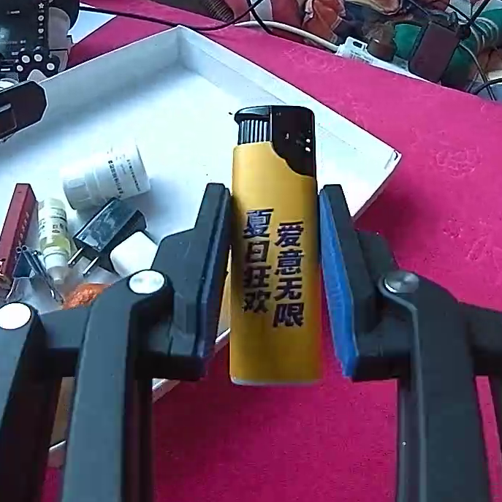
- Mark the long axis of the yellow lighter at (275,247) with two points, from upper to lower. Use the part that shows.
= (271,105) and (279,386)
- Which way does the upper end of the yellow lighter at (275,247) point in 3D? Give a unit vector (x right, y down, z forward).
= (-0.01, -0.99, 0.16)
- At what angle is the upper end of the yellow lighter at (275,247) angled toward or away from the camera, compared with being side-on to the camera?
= Away by 11°.
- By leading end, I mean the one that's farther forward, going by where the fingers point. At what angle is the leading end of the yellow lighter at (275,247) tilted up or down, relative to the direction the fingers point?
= Up by 44°.
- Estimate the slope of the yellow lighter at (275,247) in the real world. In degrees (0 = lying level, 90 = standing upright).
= 24°.
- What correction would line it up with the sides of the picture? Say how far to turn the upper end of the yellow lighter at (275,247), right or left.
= Turn it right by 2°.
